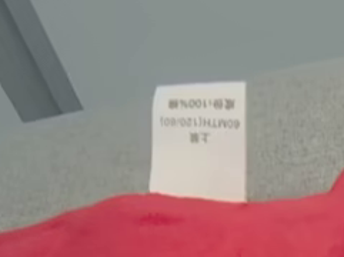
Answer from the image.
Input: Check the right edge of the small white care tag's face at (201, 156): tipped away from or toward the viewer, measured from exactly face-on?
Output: Toward
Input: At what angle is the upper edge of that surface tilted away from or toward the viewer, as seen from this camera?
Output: Away by 7°
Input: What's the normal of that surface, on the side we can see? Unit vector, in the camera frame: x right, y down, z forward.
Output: (-0.24, -0.15, -0.96)
